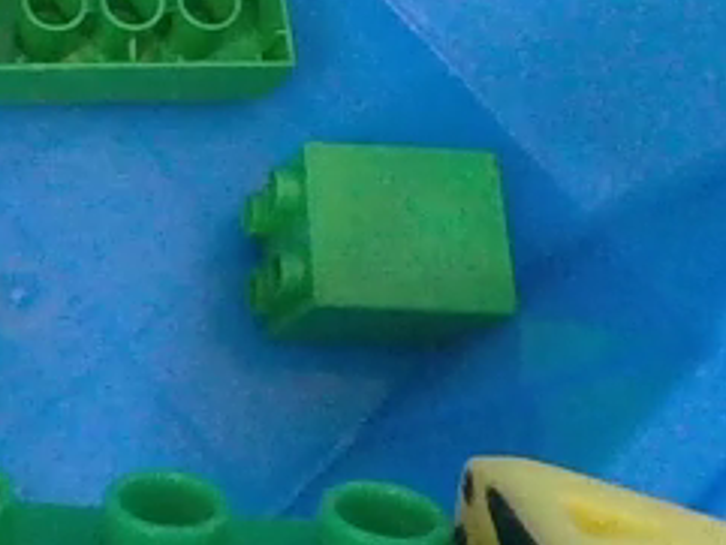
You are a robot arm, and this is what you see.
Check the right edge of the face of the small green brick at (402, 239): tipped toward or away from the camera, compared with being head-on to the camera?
Away from the camera.
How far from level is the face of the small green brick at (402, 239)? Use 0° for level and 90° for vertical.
1°.
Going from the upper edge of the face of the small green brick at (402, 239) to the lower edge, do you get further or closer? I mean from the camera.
Closer.
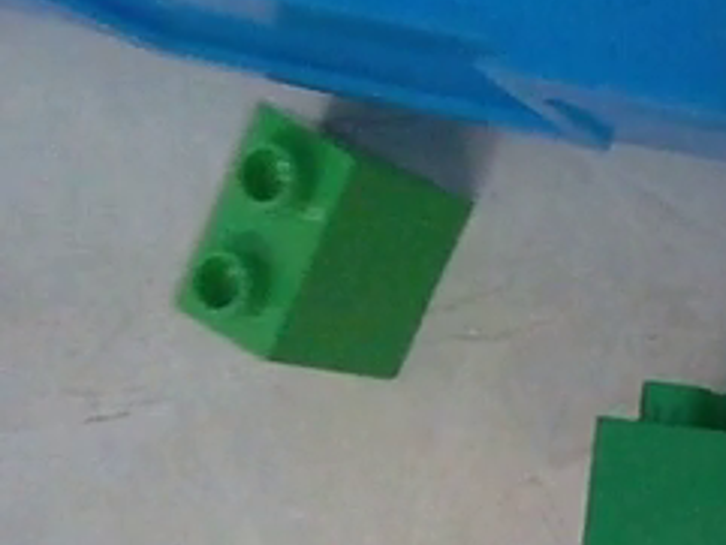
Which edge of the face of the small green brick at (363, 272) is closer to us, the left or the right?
The left edge.
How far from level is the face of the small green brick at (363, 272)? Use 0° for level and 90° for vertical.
88°.
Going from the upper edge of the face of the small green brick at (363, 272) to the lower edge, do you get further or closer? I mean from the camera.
Further.
